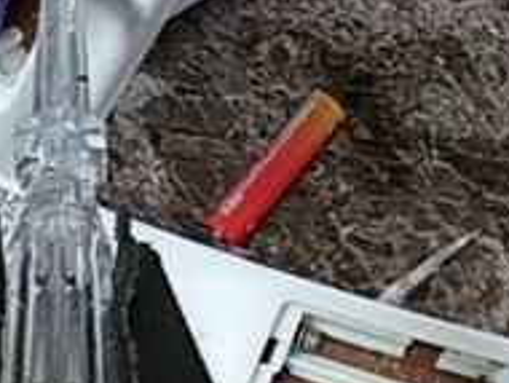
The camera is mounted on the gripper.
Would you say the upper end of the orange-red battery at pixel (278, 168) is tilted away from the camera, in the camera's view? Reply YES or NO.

YES

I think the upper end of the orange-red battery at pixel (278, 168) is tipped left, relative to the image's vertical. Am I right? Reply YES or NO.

NO

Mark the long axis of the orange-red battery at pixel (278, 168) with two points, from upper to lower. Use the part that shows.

(334, 99) and (220, 235)

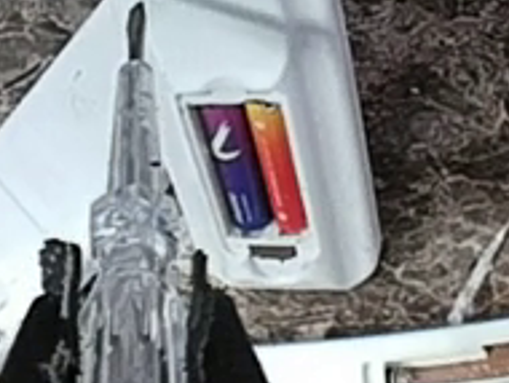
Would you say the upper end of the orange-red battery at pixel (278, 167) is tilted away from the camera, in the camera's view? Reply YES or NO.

NO

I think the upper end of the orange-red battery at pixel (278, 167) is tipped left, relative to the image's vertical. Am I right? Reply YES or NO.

YES

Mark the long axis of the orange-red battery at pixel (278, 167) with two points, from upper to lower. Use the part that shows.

(261, 100) and (295, 235)

